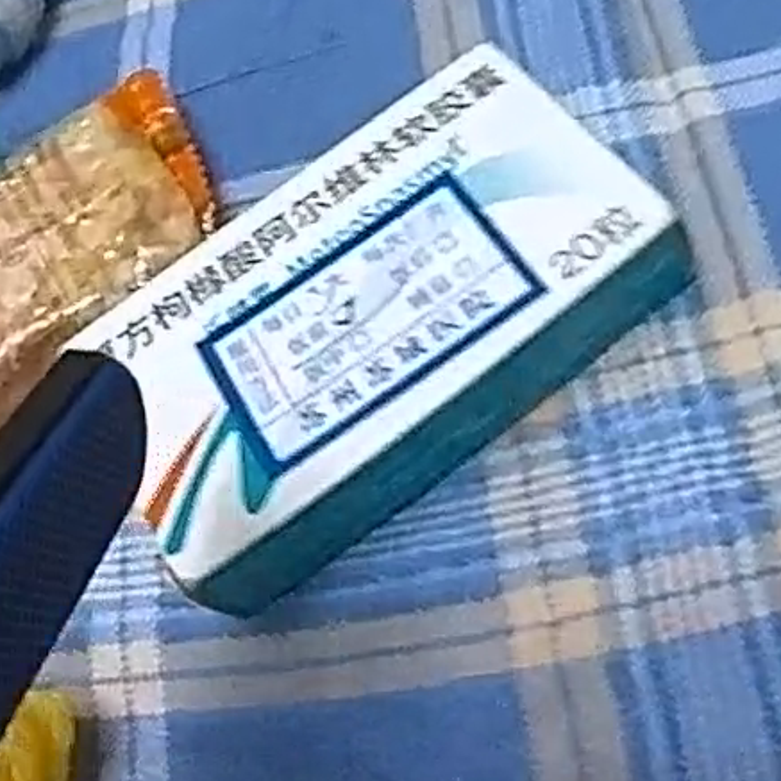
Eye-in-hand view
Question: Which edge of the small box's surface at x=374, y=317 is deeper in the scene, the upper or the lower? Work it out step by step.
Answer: Normal (right, down, forward): (-0.32, -0.38, -0.87)
Result: the upper edge

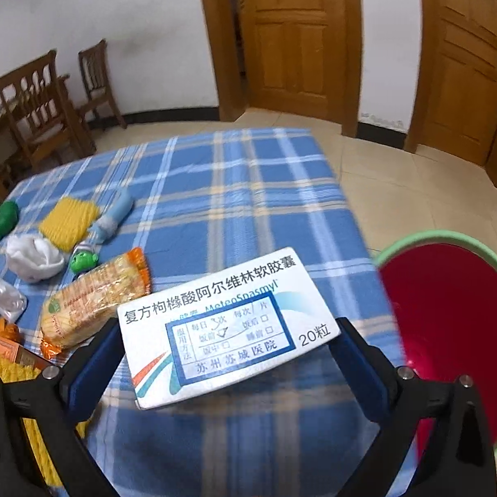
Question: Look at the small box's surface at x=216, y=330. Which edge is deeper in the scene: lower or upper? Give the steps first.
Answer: Normal (right, down, forward): (0.02, -0.59, -0.81)
Result: the upper edge

